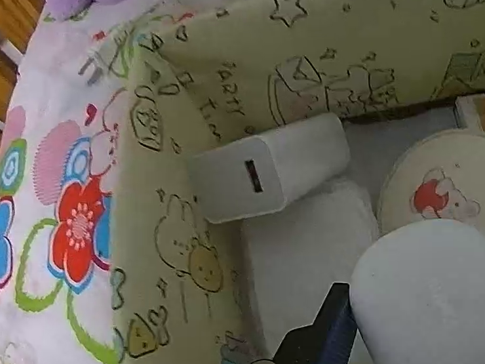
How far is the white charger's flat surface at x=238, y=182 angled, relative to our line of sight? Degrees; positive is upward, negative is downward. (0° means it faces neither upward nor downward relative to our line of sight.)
-21
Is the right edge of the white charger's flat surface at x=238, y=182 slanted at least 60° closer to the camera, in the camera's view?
no
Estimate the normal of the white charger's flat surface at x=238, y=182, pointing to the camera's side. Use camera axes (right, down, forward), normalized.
(-0.57, 0.29, -0.77)
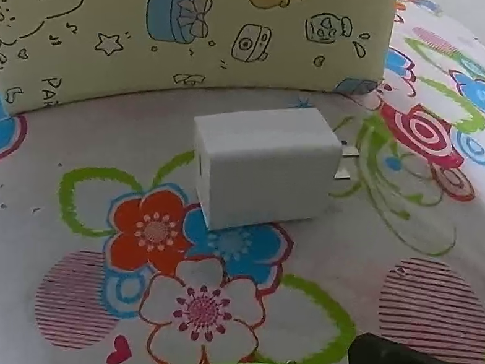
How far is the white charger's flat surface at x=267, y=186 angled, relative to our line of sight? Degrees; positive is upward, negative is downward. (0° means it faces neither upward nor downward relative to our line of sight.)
-47
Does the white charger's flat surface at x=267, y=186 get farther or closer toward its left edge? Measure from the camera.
closer
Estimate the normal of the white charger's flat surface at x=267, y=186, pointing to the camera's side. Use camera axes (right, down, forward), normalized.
(0.25, 0.69, -0.68)
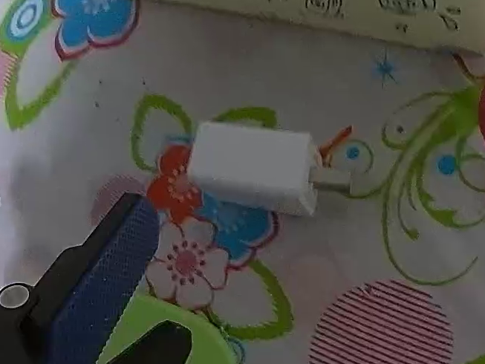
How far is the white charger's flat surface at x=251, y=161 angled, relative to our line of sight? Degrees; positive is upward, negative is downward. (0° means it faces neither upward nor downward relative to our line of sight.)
18
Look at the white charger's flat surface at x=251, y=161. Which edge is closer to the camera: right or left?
right
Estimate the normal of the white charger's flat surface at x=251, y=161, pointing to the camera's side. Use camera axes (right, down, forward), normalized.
(-0.29, -0.26, -0.92)
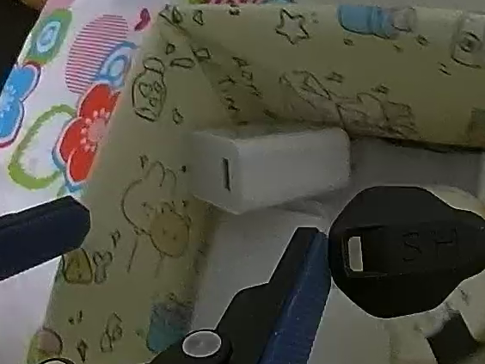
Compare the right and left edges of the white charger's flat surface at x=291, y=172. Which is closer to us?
left
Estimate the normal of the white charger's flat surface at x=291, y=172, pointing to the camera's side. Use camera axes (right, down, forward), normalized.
(0.53, 0.10, -0.84)
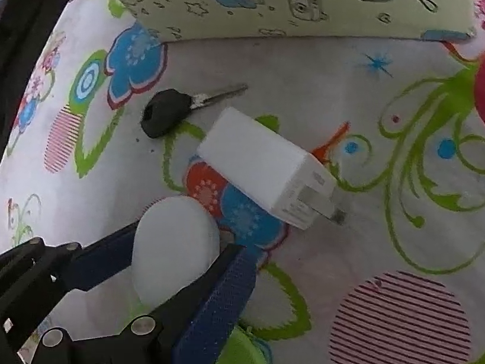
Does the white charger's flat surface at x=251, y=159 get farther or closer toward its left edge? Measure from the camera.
farther
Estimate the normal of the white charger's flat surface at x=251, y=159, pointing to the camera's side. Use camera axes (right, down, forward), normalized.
(-0.51, -0.27, -0.82)
